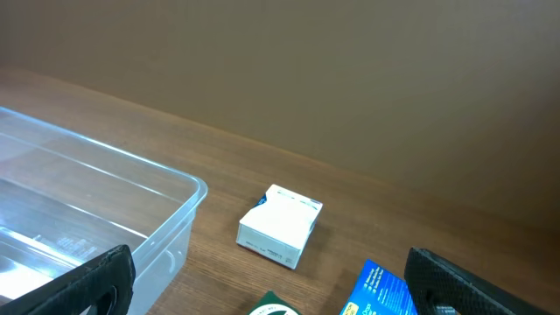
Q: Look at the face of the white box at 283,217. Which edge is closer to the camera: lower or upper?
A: lower
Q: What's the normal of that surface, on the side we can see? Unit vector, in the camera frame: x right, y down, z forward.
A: x=0.22, y=-0.86, z=-0.47
